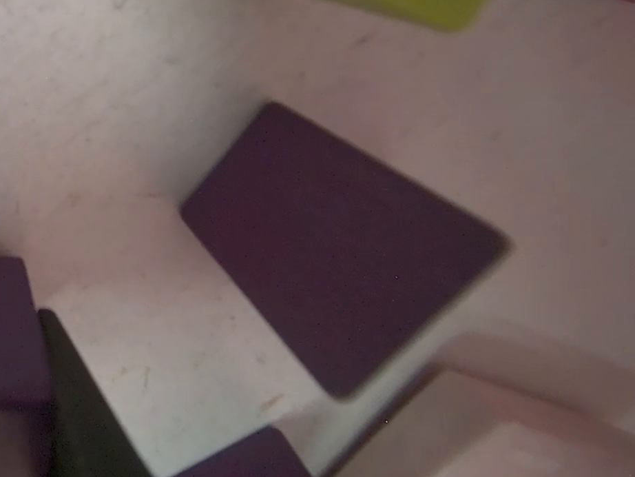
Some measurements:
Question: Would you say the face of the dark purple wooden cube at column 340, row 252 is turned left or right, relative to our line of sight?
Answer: left

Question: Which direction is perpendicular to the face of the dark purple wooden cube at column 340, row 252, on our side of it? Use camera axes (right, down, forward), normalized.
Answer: x=-0.37, y=-0.19, z=-0.91

